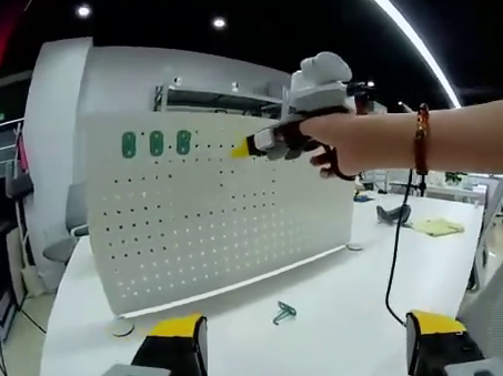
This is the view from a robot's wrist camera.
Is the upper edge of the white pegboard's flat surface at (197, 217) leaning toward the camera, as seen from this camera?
Yep.
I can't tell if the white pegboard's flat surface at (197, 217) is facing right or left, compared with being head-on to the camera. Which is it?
Right.
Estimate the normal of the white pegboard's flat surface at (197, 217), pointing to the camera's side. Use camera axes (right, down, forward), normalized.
x=0.52, y=0.08, z=-0.85
